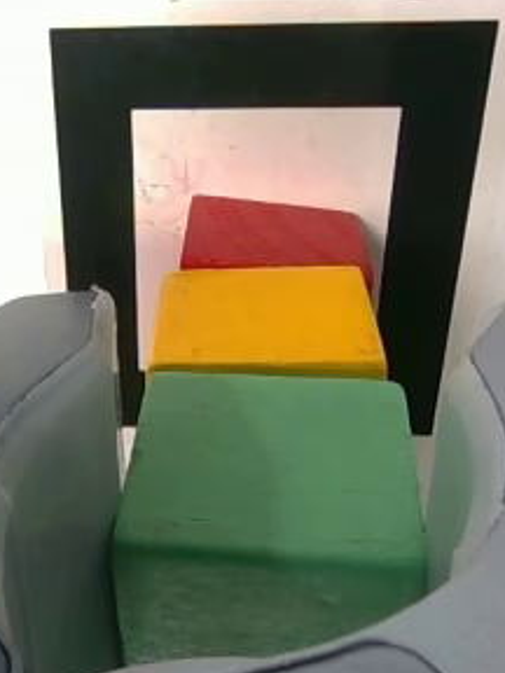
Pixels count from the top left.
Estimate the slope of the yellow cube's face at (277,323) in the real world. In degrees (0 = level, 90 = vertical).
88°
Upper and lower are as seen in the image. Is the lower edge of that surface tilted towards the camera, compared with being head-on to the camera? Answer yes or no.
yes
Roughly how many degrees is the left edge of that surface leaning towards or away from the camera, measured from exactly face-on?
2° away
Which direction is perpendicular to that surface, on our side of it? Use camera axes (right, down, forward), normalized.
(-0.03, -0.87, -0.50)
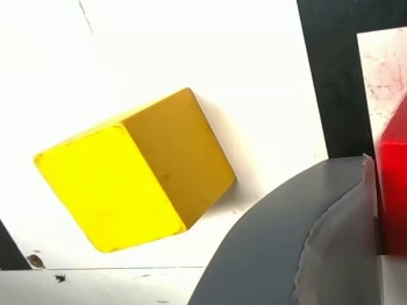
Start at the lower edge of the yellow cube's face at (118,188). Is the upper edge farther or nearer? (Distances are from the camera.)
nearer
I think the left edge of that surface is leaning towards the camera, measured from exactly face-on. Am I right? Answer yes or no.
no
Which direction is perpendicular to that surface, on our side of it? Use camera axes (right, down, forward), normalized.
(-0.44, 0.39, -0.81)
